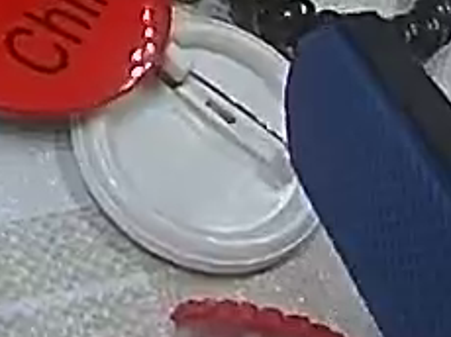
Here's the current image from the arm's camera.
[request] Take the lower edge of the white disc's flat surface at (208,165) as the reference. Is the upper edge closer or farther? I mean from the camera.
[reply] farther
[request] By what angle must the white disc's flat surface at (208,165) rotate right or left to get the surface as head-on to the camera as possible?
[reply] turn it left by 29°
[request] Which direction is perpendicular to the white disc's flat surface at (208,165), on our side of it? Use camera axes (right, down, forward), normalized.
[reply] [0.44, -0.45, -0.78]
